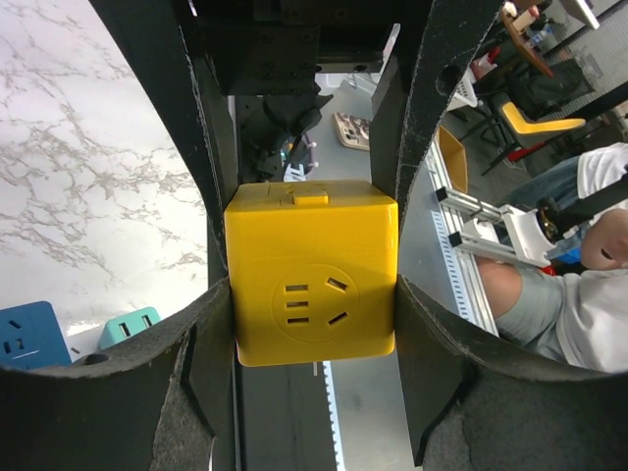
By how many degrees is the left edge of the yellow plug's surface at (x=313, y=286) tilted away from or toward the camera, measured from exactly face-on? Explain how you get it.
Normal (right, down, forward): [0.08, 0.29, -0.95]
Result: toward by 5°

